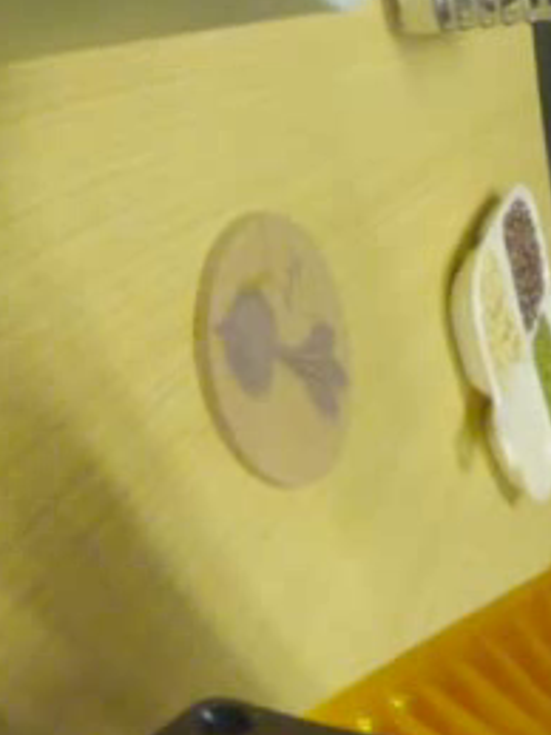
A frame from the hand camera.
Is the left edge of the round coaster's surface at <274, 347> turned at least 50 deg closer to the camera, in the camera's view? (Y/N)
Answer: Y
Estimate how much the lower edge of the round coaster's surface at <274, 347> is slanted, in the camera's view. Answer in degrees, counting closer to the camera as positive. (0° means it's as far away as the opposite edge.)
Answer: 7
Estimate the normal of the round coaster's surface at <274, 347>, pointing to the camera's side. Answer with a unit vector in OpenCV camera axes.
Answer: (0.87, -0.06, -0.50)
